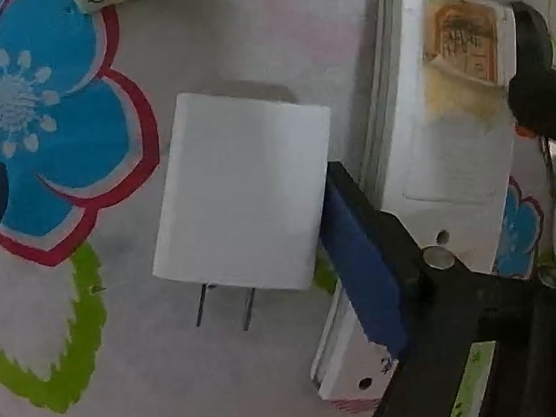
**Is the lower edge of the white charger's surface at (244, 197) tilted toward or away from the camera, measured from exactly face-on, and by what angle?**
Away by 5 degrees.

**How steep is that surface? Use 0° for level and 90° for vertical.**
1 degree.

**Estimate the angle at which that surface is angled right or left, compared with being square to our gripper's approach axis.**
Left by 7 degrees.

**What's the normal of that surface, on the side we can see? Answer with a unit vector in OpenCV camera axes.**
(0.19, 0.11, -0.98)

